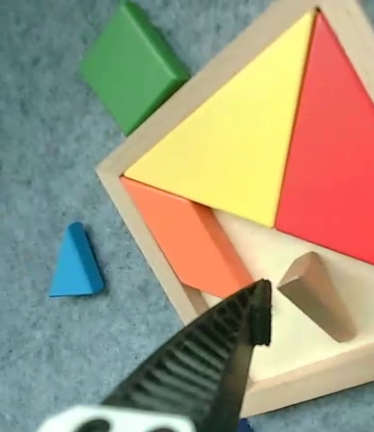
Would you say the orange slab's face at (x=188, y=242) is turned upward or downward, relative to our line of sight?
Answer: Downward.
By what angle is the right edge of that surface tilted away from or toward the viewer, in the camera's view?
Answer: Toward the viewer by 41°.
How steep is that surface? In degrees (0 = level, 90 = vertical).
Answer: 1°.
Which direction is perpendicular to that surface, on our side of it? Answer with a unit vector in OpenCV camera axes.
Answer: x=-0.63, y=0.23, z=-0.74
